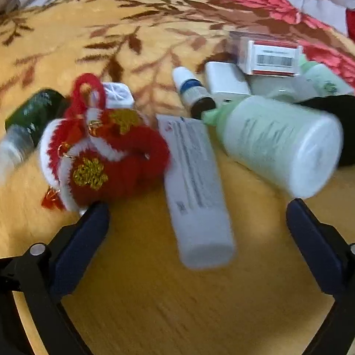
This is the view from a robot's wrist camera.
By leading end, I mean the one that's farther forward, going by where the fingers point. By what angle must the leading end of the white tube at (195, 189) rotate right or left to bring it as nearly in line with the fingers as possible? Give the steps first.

Ends: upper (182, 110); lower (209, 268)
Axis, lower to upper (right, down, forward): x=-0.07, y=-0.72, z=0.69
Fingers: x=0.08, y=-0.41, z=0.91
Result: Turn it 8 degrees right

